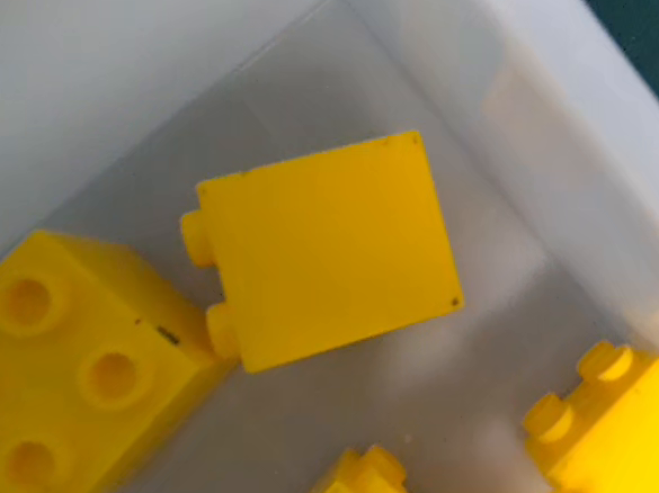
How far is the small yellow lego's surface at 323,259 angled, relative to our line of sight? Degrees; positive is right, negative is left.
-6

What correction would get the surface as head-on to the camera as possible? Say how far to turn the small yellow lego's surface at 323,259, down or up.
turn it down by 3°

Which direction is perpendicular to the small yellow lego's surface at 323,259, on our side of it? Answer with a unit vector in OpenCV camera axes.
[-0.11, -0.06, -0.99]

